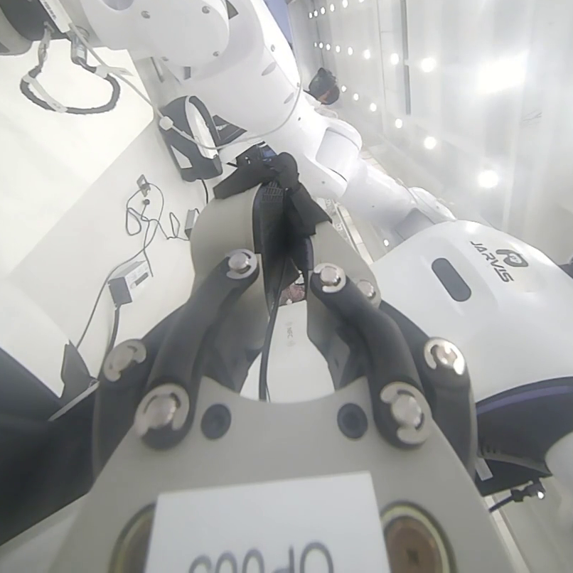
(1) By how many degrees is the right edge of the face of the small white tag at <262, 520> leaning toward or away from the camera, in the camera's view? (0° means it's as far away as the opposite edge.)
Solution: Toward the camera by 5°
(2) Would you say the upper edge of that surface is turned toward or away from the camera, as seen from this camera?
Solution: Away from the camera
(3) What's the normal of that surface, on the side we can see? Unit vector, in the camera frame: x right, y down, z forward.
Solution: x=-0.04, y=-0.66, z=-0.75
